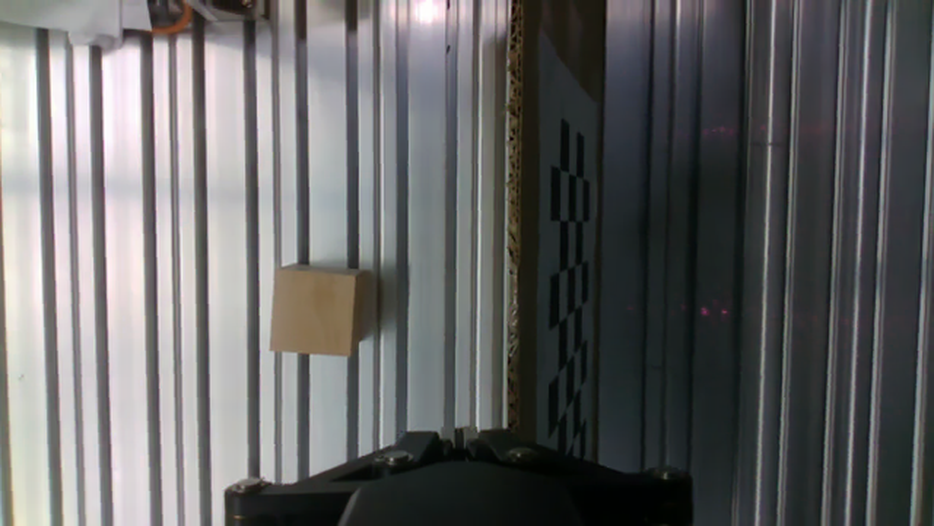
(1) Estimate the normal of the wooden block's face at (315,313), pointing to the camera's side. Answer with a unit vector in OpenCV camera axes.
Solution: [0.03, 0.04, -1.00]
